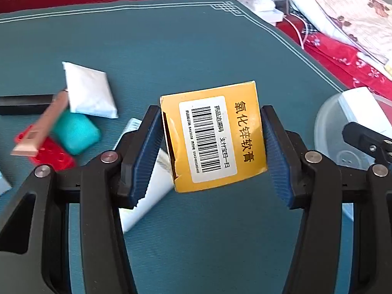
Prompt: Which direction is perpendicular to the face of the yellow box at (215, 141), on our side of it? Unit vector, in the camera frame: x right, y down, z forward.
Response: (0.02, 0.06, -1.00)

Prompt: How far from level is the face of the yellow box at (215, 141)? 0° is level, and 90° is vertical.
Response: 38°

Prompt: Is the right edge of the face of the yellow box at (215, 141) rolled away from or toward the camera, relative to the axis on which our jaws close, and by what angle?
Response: 3° away from the camera

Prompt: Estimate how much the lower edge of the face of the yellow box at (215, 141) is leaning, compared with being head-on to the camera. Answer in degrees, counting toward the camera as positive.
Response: -2

